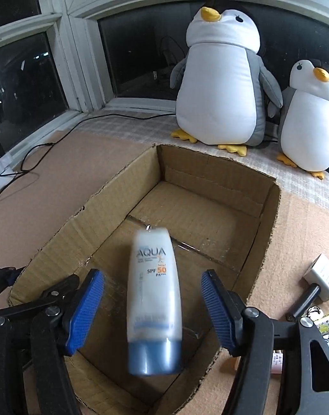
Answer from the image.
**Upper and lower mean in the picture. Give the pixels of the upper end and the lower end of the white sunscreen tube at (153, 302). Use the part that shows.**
(152, 228) and (155, 375)

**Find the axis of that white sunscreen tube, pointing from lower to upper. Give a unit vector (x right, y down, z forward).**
(-0.06, -0.64, 0.76)

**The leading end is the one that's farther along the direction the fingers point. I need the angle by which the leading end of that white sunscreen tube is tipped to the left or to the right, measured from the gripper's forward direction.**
1° left

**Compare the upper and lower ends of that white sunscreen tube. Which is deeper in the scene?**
Upper

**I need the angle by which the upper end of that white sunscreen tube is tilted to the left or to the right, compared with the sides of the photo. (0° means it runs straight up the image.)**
1° left

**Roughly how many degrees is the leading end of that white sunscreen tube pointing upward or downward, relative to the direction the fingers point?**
29° up

